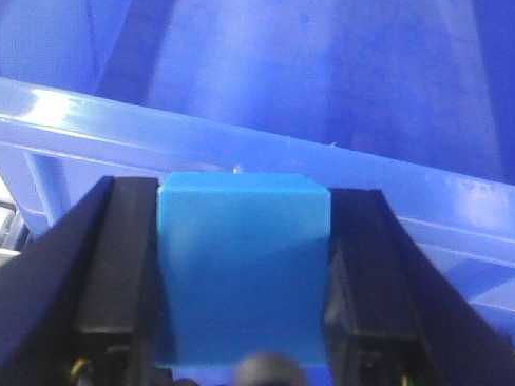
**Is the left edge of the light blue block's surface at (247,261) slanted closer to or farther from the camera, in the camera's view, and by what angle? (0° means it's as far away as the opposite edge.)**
0 degrees.

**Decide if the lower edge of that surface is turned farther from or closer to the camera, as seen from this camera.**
Farther from the camera.

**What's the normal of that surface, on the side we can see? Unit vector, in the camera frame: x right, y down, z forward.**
[0.03, 0.30, -0.95]

